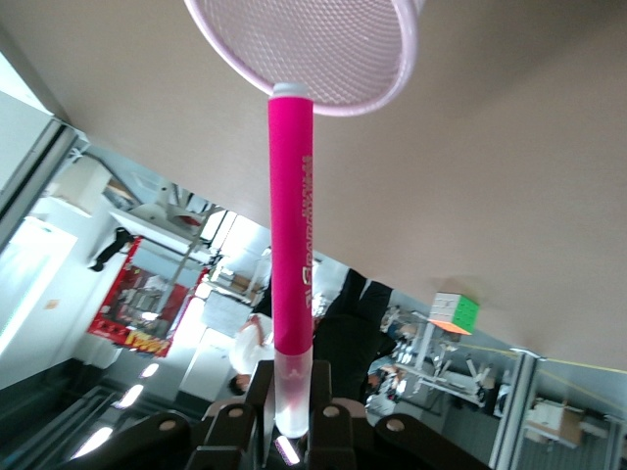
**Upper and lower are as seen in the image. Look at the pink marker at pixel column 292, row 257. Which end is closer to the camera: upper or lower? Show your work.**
Ends: upper column 292, row 83; lower column 292, row 437
Axis, lower to upper (right, down, forward): (0.01, -0.98, -0.21)
Result: The upper end.

